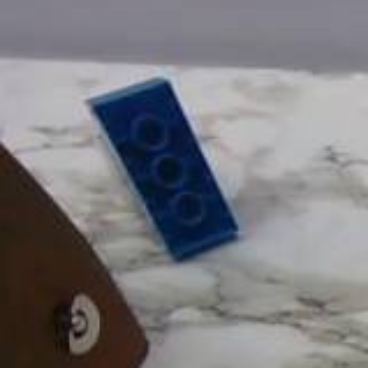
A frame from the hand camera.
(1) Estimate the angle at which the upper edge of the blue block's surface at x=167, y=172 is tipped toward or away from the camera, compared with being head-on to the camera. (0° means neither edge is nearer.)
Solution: Toward by 13°
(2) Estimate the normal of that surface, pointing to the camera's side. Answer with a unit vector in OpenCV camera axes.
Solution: x=0.03, y=0.23, z=-0.97
